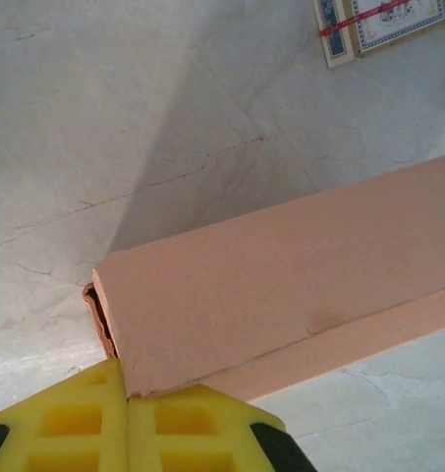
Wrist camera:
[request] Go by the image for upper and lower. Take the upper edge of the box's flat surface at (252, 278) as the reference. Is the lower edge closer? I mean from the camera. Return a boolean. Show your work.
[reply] Normal (right, down, forward): [0.03, -0.75, -0.66]
Result: True
